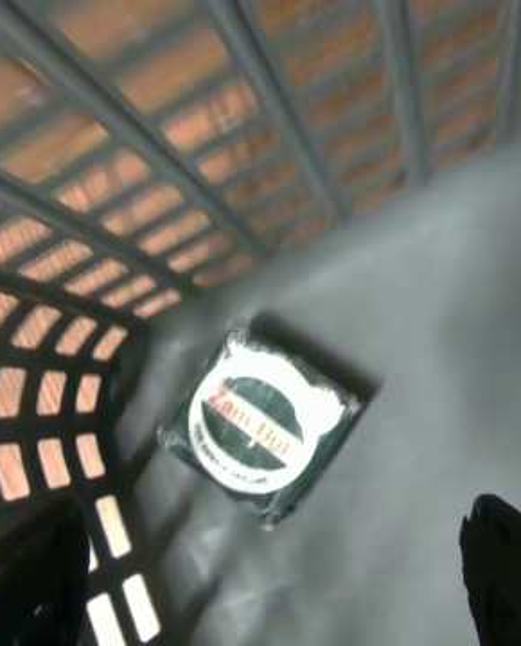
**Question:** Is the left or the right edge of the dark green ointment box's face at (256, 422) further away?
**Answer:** The left edge.

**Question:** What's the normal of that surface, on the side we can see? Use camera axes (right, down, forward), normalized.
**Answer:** x=-0.27, y=-0.12, z=-0.96

